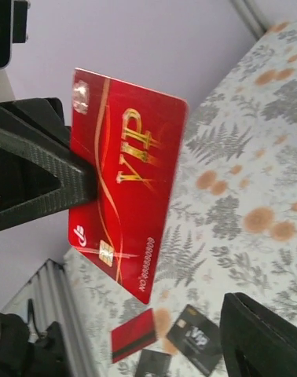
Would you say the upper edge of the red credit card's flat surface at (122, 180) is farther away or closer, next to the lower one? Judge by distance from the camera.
closer

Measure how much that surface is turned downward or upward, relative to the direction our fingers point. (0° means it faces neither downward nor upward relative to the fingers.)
3° up

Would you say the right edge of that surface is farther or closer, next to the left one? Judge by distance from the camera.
closer

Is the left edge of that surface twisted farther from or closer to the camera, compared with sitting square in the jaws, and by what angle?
45° farther

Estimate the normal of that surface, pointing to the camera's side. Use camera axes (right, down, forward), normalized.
(-0.64, 0.28, -0.72)

